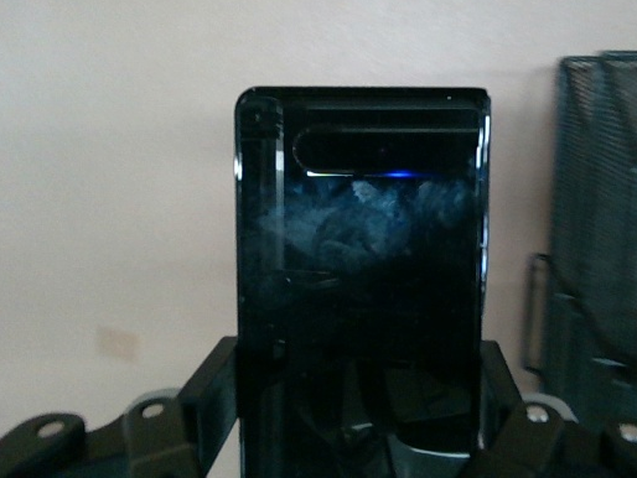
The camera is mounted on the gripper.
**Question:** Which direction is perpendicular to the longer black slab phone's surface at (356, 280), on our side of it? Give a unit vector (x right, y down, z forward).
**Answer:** x=-0.20, y=0.20, z=-0.96

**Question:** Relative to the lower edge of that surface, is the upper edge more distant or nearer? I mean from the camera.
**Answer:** Nearer.

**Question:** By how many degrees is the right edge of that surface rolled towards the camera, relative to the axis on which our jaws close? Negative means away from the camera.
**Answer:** 3

